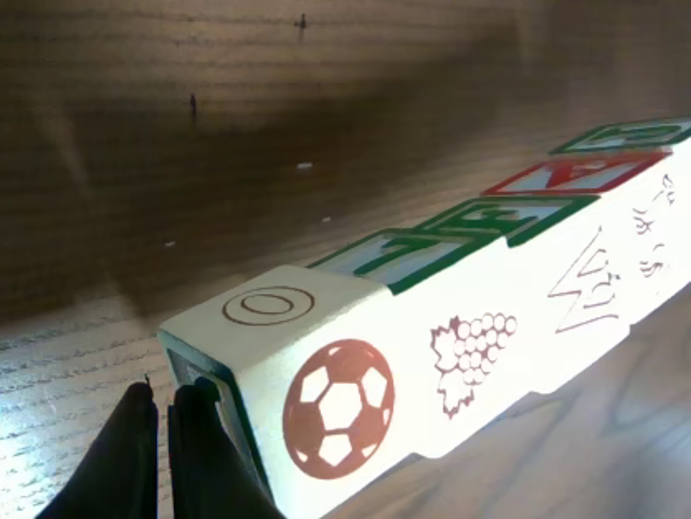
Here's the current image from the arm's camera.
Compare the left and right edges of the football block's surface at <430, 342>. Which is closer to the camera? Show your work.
Normal (right, down, forward): (0.64, 0.09, -0.77)
Result: The left edge.
